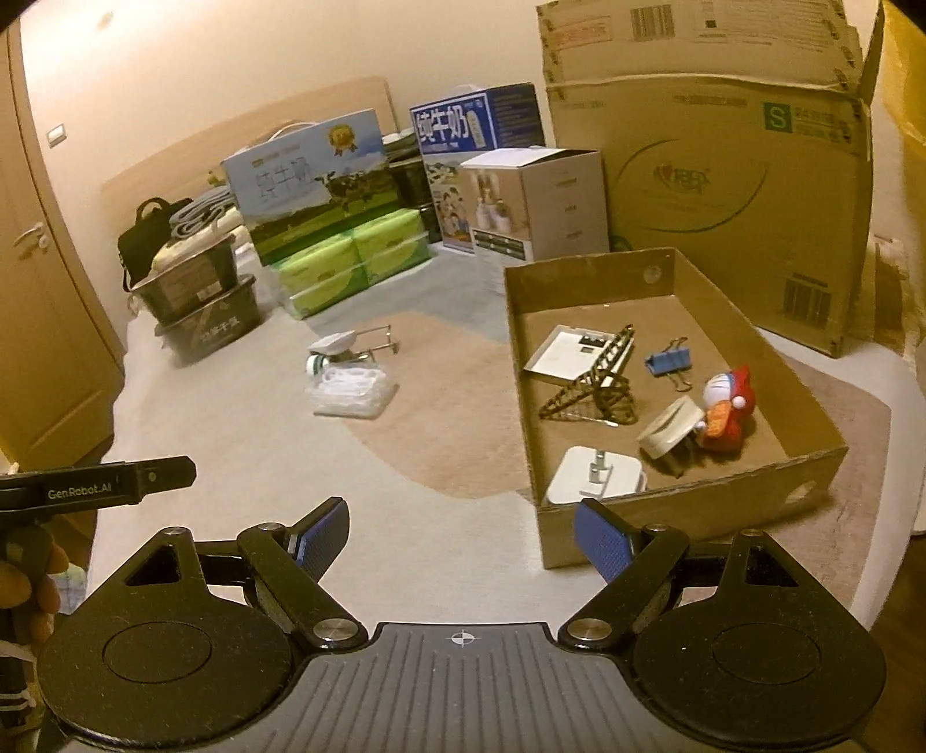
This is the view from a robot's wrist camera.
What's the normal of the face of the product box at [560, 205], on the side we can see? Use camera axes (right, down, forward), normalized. [0.51, 0.39, -0.77]
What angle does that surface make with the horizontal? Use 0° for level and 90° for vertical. 89°
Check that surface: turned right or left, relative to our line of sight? right
